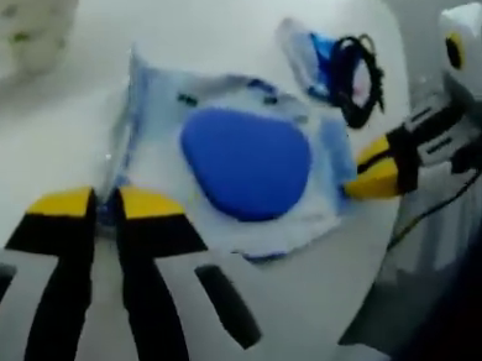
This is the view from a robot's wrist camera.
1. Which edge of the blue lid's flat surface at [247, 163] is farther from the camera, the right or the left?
right
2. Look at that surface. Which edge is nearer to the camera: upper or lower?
lower
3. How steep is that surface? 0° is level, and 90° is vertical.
1°
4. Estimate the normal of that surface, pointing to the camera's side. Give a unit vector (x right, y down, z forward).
[0.56, -0.27, -0.78]
